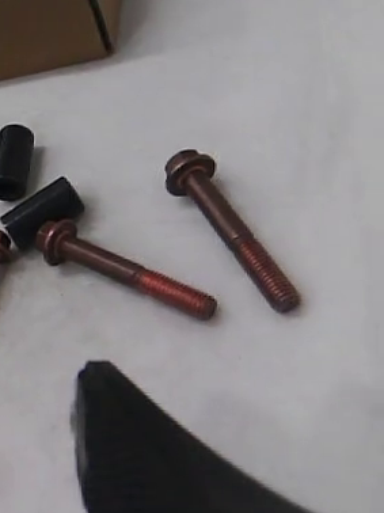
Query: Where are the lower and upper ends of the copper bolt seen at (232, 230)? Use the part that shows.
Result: (291, 310) and (176, 154)
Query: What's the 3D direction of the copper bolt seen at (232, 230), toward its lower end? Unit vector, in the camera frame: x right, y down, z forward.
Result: (0.45, 0.73, -0.51)
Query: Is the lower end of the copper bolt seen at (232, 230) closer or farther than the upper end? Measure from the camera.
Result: closer
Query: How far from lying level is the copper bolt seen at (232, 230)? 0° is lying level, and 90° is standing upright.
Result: 3 degrees
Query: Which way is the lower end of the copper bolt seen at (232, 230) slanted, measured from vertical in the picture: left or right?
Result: right
